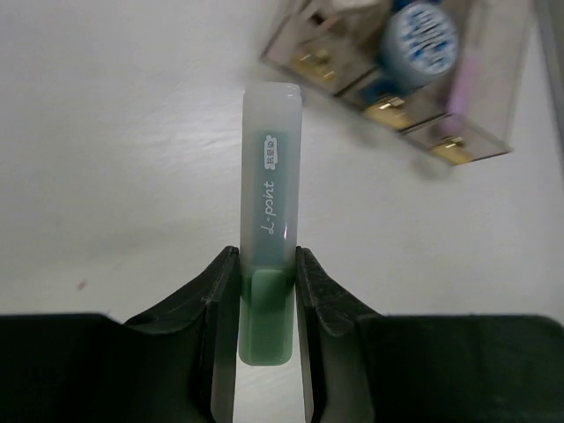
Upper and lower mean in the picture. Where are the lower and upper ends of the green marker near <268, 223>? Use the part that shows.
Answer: <266, 365> and <271, 82>
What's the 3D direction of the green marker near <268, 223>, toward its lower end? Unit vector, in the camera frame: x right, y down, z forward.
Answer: x=-0.02, y=0.99, z=0.11
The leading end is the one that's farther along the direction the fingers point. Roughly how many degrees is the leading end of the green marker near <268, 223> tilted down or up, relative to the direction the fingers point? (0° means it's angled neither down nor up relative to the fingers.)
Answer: up by 46°
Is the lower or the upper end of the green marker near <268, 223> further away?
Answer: the lower end
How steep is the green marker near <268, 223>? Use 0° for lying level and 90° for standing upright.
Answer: 11°
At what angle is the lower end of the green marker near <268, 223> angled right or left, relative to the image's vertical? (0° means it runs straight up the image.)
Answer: left by 1°
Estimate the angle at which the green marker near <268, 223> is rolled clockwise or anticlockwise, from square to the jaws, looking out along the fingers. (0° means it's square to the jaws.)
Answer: clockwise by 2°
